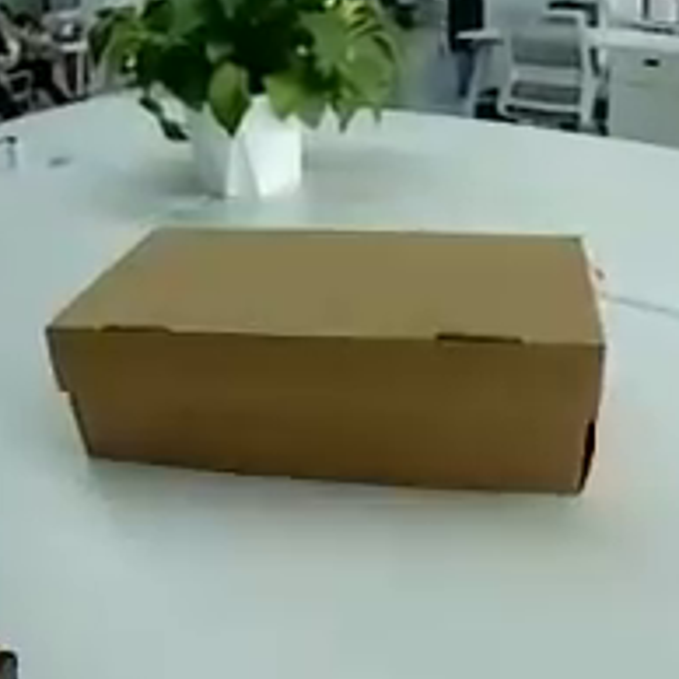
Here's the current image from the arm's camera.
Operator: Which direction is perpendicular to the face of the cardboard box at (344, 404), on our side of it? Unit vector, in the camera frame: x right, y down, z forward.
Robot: (-0.21, 0.49, -0.84)
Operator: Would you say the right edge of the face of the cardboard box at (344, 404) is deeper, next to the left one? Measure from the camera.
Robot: No
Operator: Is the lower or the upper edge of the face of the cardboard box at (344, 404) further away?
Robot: The lower edge
